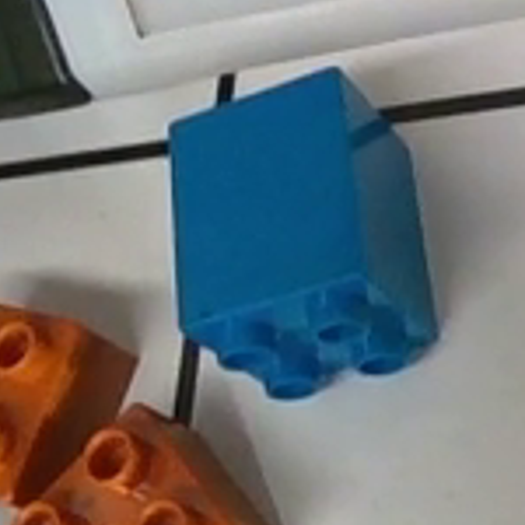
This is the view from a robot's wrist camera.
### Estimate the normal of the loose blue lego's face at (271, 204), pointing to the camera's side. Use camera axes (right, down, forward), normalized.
[-0.45, -0.37, -0.81]

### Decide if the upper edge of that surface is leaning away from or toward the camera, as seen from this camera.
away from the camera

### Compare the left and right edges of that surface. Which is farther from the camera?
the left edge

